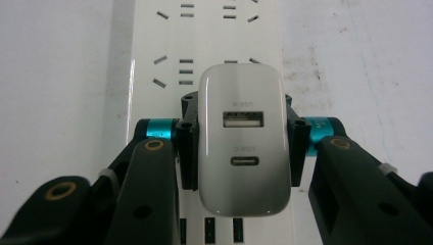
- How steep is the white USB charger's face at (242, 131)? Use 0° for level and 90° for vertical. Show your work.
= Normal (right, down, forward): [-0.01, -0.19, -0.98]
Up: [0.08, -0.19, -0.98]
Result: 5 degrees
